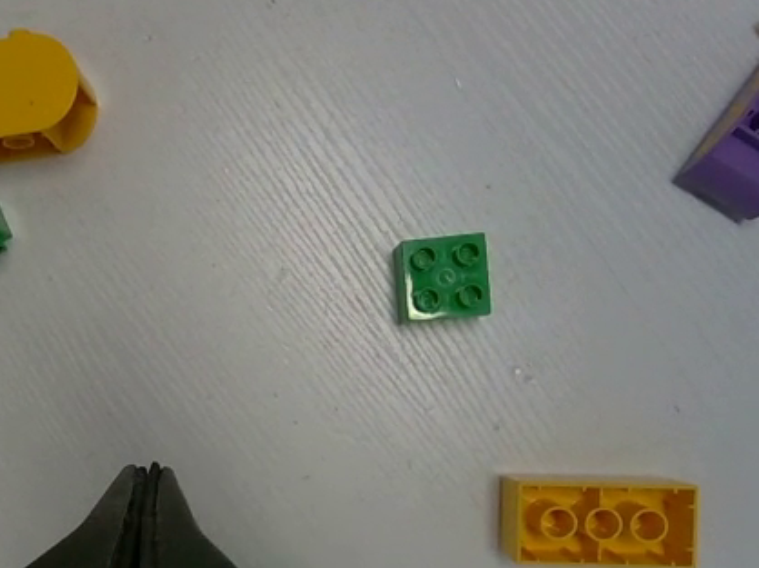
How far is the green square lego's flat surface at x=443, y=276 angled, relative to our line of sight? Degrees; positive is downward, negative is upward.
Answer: -7
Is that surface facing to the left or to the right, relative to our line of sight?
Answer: right
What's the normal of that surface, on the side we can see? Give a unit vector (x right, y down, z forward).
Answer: [0.11, -0.12, -0.99]
